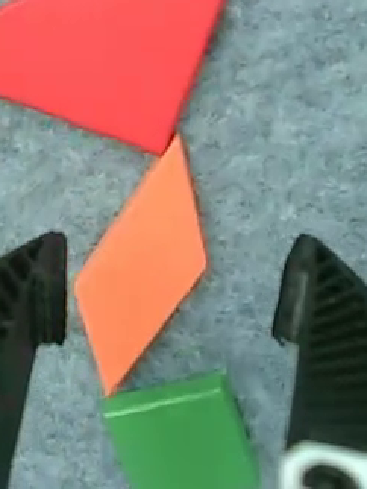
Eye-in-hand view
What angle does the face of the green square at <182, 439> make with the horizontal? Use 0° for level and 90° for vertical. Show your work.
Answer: Normal (right, down, forward): (-0.04, 0.46, -0.89)
Up: (-0.02, 0.44, -0.90)
Result: 2°
